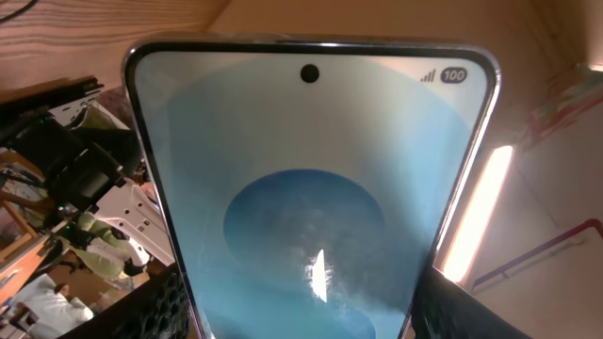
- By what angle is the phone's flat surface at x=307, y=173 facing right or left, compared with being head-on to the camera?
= 0°
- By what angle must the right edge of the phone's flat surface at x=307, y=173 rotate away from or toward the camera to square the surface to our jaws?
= Turn it 1° away from the camera
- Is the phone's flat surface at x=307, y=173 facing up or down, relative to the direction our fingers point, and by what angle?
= 4° down
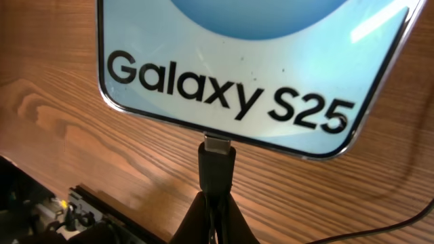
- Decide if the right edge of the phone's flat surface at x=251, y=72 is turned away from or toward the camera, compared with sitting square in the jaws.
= Toward the camera
